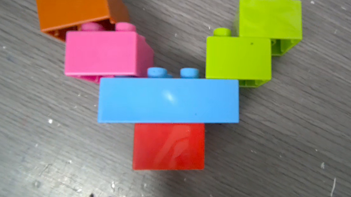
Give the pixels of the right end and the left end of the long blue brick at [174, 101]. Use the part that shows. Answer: [238, 102] and [98, 100]
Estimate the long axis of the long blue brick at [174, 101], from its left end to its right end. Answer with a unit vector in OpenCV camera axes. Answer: (0.98, 0.02, -0.19)
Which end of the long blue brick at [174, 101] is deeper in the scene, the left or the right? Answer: left
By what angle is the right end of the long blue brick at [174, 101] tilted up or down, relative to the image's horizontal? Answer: down by 1 deg
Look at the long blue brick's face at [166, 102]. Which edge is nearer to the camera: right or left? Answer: right
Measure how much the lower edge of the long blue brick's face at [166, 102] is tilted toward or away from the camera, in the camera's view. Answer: toward by 2 deg
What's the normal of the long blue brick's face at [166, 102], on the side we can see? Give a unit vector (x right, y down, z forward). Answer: (-0.19, -0.05, -0.98)
